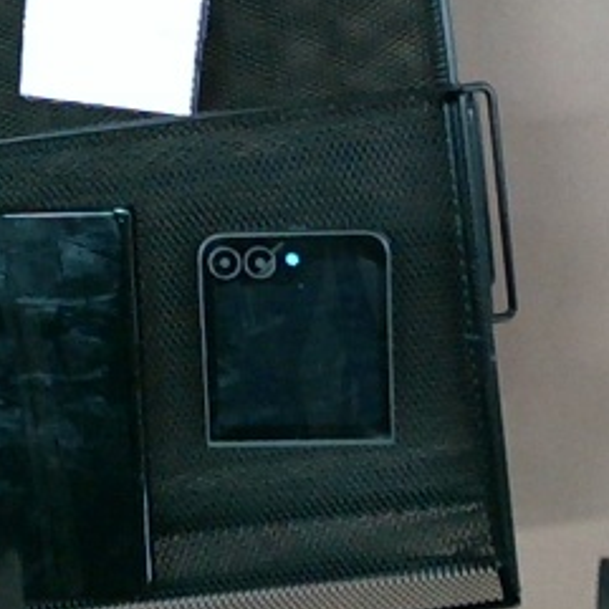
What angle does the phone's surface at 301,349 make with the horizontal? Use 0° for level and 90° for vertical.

3 degrees

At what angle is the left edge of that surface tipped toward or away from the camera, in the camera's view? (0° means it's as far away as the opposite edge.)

away from the camera by 8 degrees

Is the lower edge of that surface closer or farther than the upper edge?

farther

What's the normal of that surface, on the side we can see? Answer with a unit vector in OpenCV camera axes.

x=-0.13, y=0.23, z=-0.97

